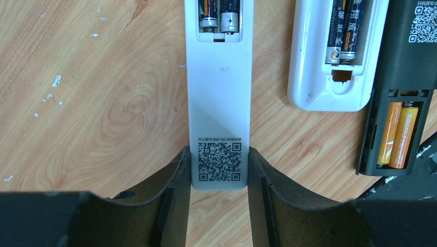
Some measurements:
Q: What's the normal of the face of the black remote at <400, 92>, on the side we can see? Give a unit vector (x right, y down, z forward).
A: [-0.03, 0.30, -0.95]
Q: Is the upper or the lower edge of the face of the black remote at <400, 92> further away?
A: Lower
